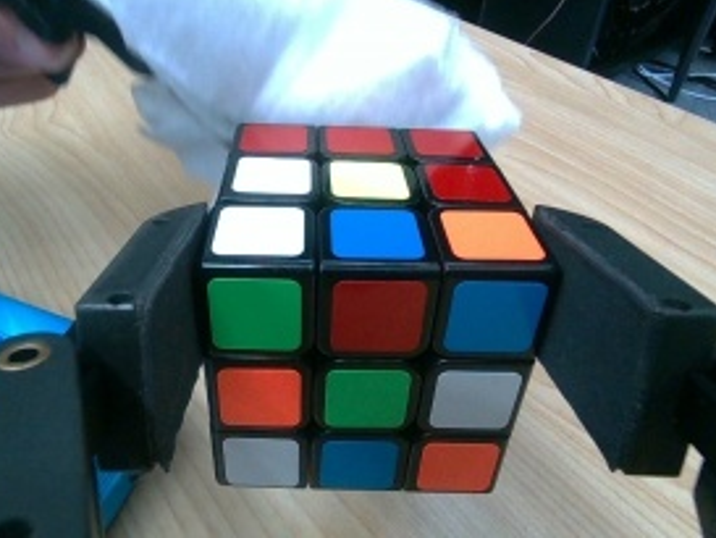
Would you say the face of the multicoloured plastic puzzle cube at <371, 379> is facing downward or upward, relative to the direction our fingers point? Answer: Downward.
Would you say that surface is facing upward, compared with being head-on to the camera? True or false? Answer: False.
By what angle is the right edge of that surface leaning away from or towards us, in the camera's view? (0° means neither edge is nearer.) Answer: 7 degrees away from us.
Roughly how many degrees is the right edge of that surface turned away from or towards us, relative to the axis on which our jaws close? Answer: 0 degrees.
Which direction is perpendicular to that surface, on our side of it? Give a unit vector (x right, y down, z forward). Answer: [0.07, 0.57, -0.82]
